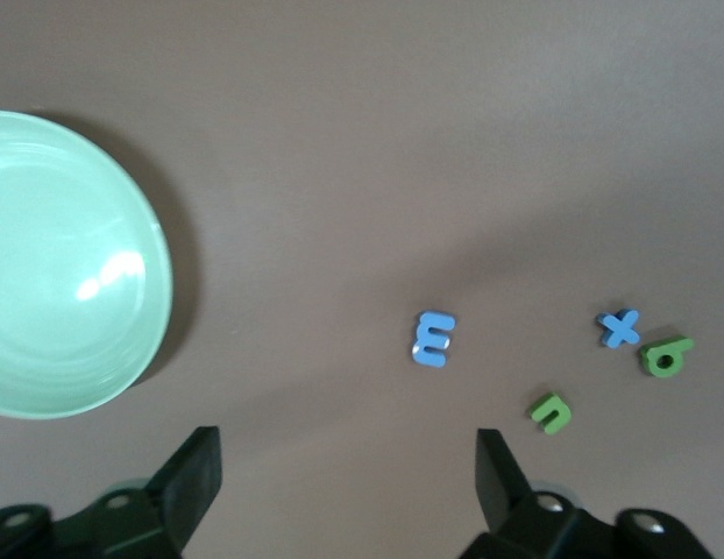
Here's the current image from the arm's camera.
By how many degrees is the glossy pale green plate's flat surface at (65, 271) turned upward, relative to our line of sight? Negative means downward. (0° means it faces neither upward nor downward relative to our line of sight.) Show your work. Normal (right, down, forward): [-0.06, 0.20, -0.98]
Result: -14
